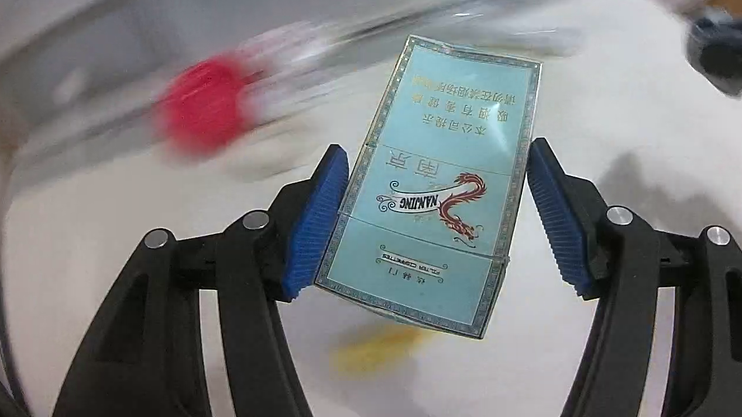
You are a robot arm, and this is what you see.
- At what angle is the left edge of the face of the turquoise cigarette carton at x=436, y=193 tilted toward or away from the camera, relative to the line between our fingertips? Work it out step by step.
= Normal (right, down, forward): [-0.19, -0.28, -0.94]
Line between the fingertips: [0.99, 0.03, -0.15]
Result: Away by 3 degrees
